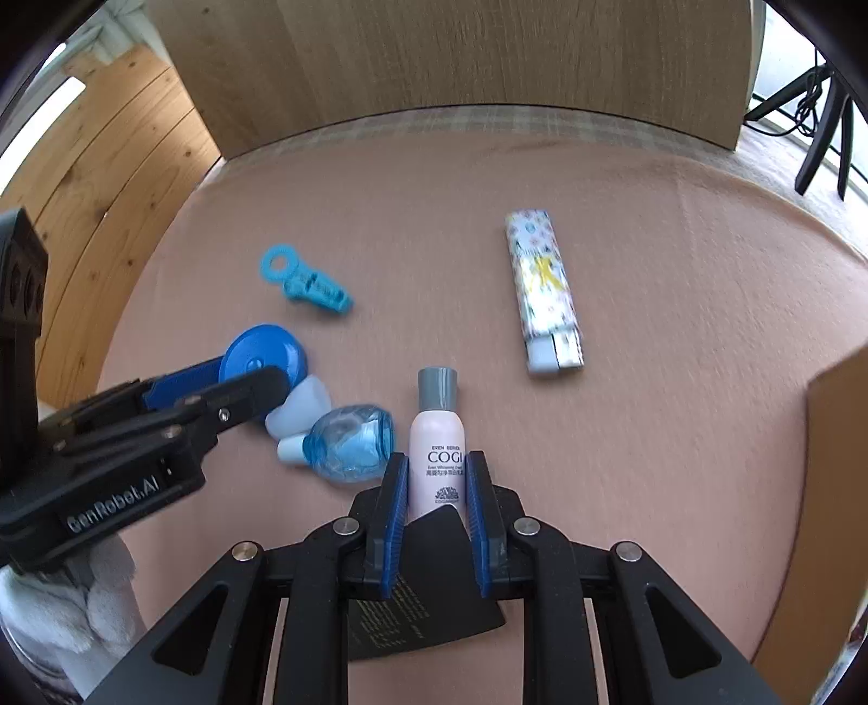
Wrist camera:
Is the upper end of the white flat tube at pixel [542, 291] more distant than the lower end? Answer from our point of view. Yes
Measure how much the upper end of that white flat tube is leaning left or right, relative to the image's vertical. Left by 11 degrees
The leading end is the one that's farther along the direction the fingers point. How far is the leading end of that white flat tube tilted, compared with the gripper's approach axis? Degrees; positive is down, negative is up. -57
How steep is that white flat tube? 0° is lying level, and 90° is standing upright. 1 degree
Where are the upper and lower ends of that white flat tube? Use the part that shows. [524, 209] and [556, 374]
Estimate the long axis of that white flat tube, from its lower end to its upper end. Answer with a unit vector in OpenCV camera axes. [-0.02, -0.93, 0.37]
